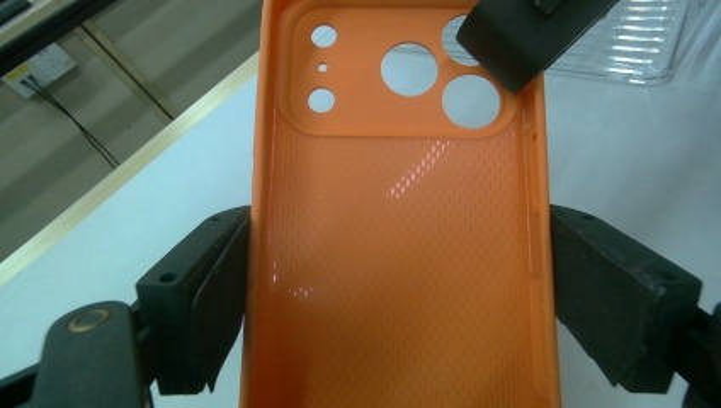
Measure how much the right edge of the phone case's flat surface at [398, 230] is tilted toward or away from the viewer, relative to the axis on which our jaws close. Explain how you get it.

Normal (right, down, forward): (-0.01, -0.14, -0.99)
Line between the fingertips: (1.00, 0.00, 0.00)
Result: 0°

